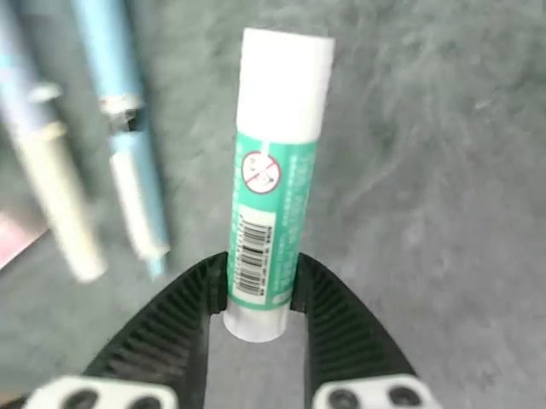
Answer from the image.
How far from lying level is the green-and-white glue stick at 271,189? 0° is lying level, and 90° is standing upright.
0 degrees

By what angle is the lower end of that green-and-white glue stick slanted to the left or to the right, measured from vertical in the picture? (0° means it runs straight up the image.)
to the left by 5 degrees

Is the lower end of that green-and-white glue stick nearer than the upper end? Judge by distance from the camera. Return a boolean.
false

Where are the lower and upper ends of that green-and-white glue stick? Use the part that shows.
257,342 and 285,32

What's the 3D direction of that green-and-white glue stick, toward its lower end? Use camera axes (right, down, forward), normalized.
(-0.08, 0.89, 0.46)

